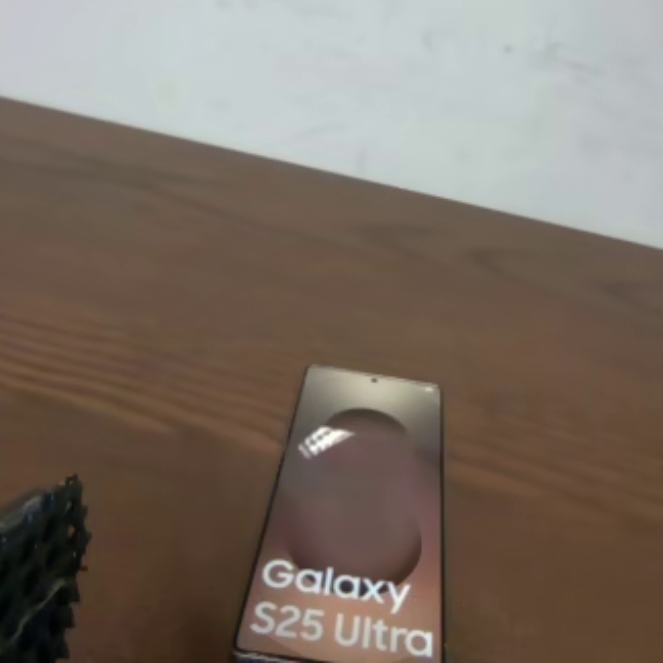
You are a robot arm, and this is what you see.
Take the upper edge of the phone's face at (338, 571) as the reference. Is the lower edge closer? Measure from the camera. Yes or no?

Yes

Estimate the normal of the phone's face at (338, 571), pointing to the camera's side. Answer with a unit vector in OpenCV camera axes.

x=0.13, y=-0.81, z=-0.57

